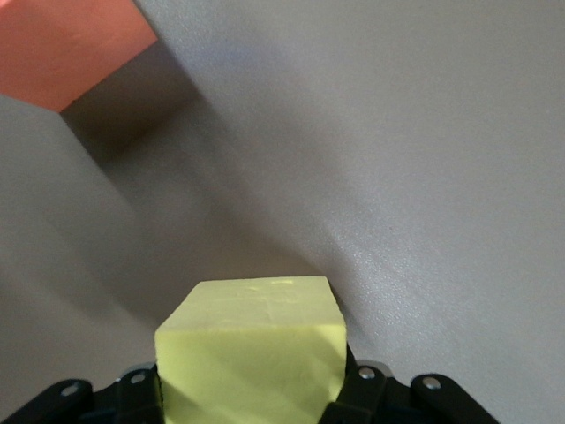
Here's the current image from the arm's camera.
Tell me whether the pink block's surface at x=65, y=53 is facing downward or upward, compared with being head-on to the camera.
down
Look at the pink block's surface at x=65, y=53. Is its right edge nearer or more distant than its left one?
more distant
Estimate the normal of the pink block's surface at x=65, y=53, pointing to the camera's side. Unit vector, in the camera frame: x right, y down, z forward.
[0.57, 0.82, 0.08]
